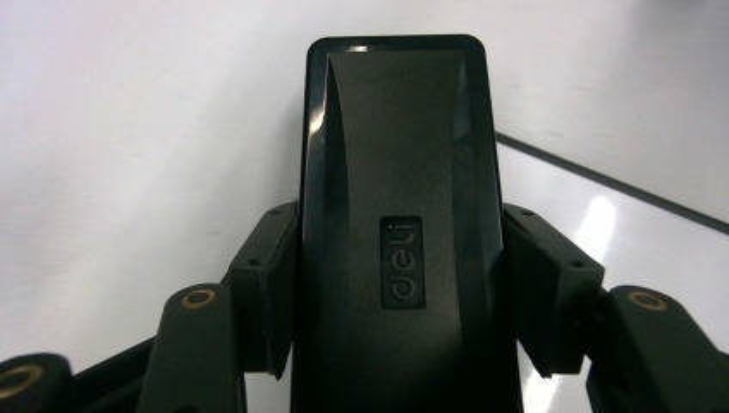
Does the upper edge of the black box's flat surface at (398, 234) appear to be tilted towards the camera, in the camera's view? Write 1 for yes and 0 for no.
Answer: 0
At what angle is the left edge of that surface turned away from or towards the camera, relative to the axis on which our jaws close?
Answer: Away from the camera by 1 deg
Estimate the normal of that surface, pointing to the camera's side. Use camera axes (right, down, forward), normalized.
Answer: x=-0.02, y=-0.24, z=-0.97
